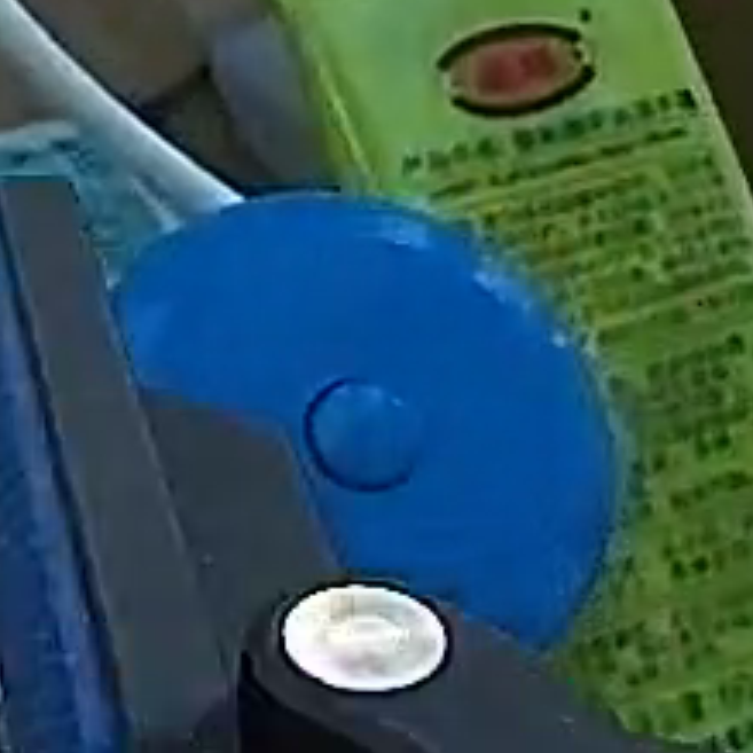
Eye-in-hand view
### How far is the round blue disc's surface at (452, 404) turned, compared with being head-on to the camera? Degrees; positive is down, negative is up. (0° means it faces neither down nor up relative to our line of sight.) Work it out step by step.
Normal (right, down, forward): [0.35, -0.40, -0.85]
Result: -25

